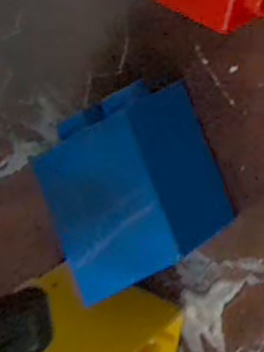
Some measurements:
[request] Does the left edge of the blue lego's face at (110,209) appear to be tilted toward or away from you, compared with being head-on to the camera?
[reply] Away
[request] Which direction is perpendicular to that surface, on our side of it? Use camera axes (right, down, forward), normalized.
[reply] (-0.72, 0.37, -0.58)
